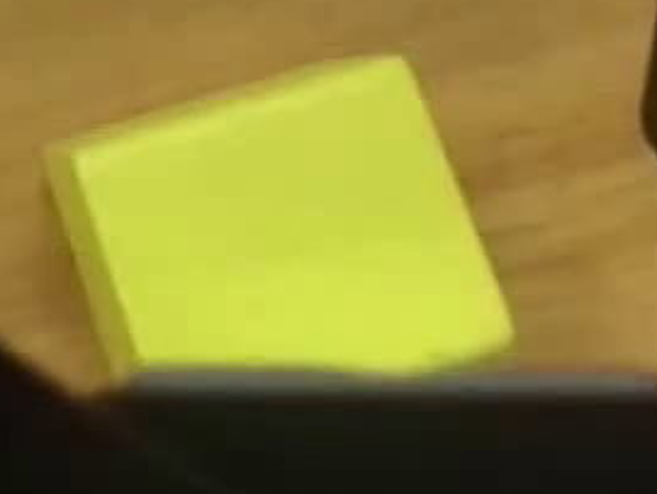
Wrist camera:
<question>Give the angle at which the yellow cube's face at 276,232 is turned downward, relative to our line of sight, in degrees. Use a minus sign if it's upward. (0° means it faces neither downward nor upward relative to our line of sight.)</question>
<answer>-7</answer>
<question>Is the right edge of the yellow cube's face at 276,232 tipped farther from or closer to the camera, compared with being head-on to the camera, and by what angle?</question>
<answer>8° farther</answer>
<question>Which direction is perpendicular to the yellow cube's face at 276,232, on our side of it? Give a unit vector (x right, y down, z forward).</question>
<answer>x=0.16, y=-0.11, z=-0.98</answer>
